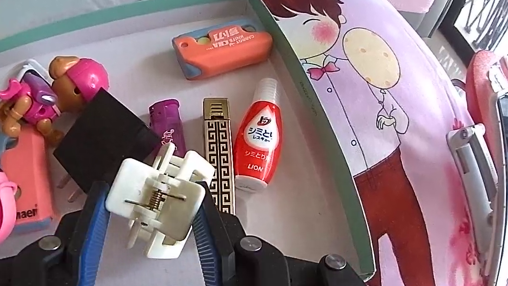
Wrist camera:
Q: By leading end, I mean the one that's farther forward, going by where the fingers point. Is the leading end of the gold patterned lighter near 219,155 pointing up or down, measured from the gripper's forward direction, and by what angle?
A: 42 degrees up
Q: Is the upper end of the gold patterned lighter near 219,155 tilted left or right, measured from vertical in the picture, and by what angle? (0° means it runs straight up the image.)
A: 6 degrees left
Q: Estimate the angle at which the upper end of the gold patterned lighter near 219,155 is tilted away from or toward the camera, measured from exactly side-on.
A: 25 degrees away
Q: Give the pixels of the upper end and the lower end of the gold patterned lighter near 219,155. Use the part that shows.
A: 212,96 and 225,214
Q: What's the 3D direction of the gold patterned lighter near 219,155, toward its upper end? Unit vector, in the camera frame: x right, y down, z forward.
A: [-0.17, -0.89, 0.43]
